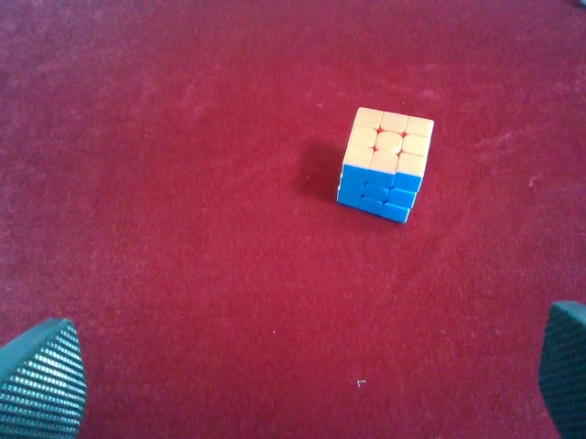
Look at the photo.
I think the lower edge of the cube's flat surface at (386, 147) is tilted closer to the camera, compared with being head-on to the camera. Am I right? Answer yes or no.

Yes.

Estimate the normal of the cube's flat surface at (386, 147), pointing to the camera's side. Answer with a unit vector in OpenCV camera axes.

x=-0.04, y=-0.54, z=-0.84

